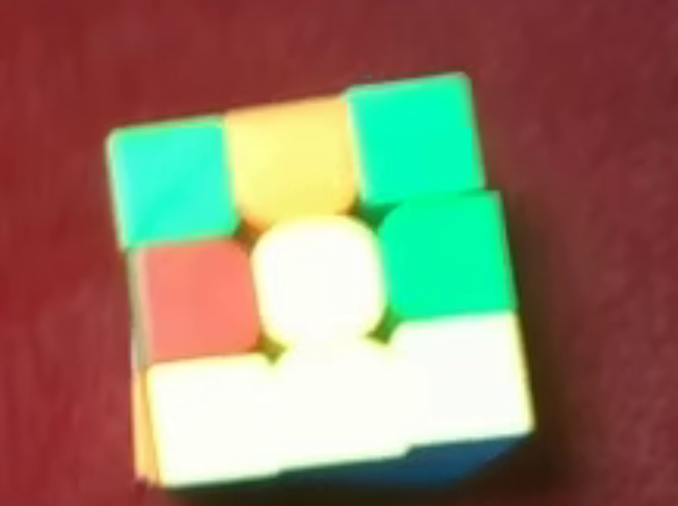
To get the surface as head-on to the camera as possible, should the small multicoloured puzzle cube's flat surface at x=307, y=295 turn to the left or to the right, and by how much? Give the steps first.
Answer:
Normal (right, down, forward): [0.11, -0.17, -0.98]
Result: turn it 6 degrees to the left
